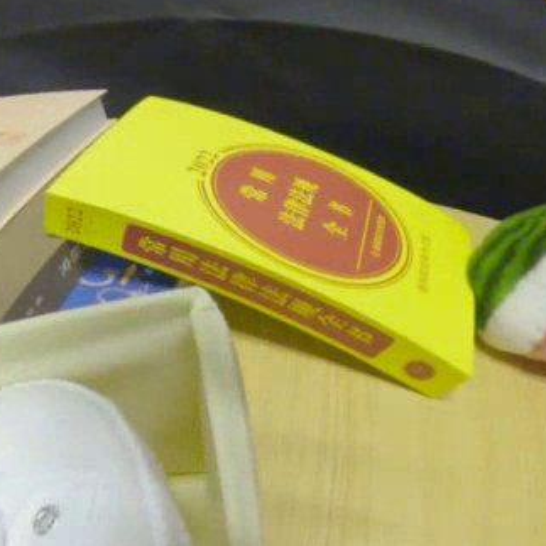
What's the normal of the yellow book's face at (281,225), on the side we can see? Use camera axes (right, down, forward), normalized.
x=0.37, y=-0.61, z=-0.70

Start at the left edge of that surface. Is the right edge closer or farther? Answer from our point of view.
Farther.

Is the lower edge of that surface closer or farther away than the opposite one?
Closer.

